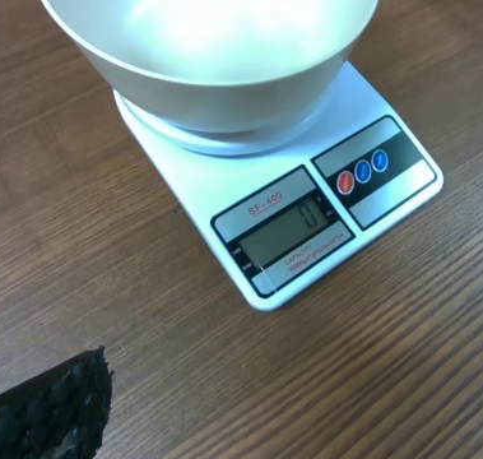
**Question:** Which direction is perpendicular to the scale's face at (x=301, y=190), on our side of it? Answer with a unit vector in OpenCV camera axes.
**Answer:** x=0.02, y=-0.29, z=-0.96

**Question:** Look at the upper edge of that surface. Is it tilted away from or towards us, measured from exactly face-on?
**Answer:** away

